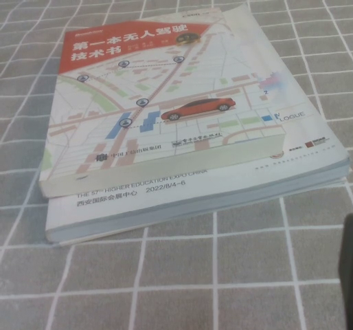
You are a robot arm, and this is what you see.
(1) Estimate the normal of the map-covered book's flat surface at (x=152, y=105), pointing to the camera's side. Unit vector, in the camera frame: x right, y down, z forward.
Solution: x=-0.15, y=-0.73, z=-0.67
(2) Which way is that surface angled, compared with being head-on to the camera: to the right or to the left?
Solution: To the left
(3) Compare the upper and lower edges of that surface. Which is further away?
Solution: The upper edge
